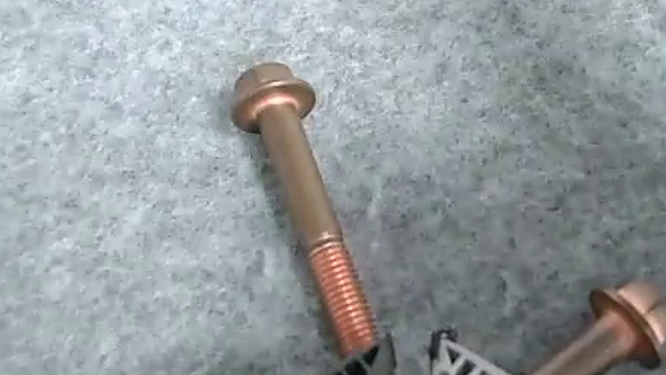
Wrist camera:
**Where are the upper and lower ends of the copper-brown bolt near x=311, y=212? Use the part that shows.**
x=257, y=65 and x=361, y=350

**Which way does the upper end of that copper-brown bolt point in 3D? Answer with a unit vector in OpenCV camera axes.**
x=-0.32, y=-0.85, z=0.42

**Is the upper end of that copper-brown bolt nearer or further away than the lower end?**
Further away.

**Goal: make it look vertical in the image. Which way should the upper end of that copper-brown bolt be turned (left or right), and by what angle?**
Turn it 20 degrees right.

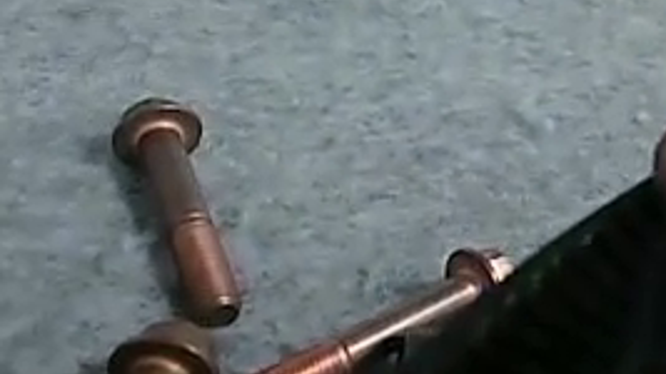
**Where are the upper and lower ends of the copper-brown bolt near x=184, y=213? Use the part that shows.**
x=145, y=99 and x=223, y=326

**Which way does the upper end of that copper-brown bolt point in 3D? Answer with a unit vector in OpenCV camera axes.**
x=-0.30, y=-0.61, z=0.73

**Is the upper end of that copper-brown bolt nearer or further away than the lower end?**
Further away.

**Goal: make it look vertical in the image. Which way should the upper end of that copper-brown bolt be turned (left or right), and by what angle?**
Turn it 19 degrees right.

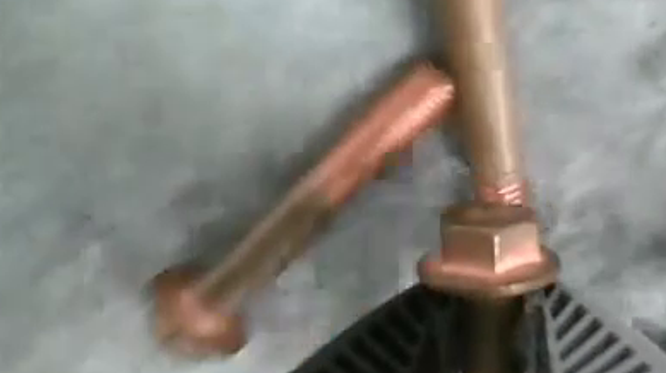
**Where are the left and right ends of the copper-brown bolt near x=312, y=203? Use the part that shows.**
x=167, y=346 and x=444, y=74

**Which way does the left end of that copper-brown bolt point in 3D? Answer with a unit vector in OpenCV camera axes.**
x=-0.64, y=0.65, z=0.41

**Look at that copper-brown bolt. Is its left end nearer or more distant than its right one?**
More distant.

